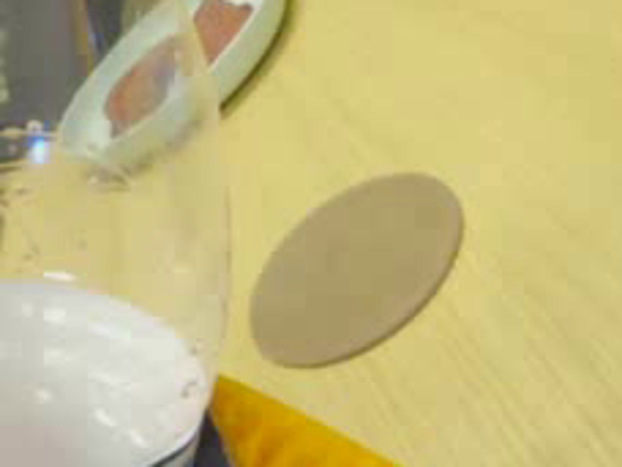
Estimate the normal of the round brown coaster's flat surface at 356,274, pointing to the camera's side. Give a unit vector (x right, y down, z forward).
x=-0.56, y=-0.59, z=-0.59
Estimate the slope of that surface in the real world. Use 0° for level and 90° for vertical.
1 degree.
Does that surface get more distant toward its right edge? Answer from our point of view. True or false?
False.
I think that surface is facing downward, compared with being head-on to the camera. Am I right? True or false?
False.
